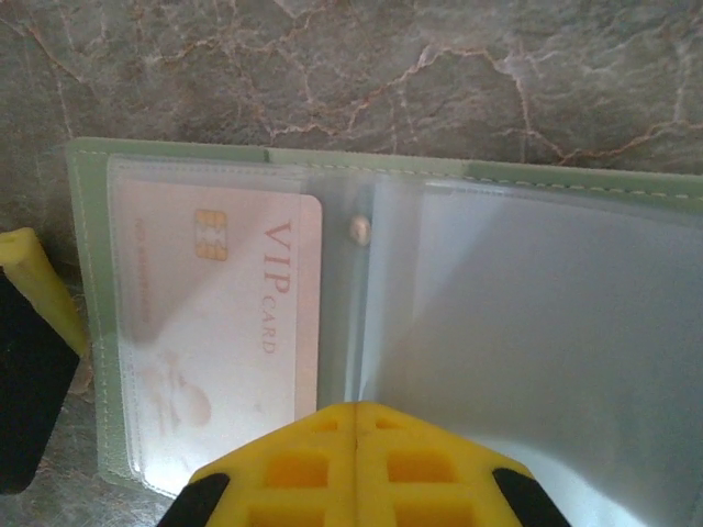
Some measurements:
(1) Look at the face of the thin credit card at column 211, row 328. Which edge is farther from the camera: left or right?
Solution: Left
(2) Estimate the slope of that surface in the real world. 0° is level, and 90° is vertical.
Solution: 1°
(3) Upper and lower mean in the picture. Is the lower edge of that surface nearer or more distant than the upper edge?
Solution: More distant
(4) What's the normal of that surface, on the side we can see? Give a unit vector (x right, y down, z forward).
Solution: (-0.37, 0.21, -0.90)
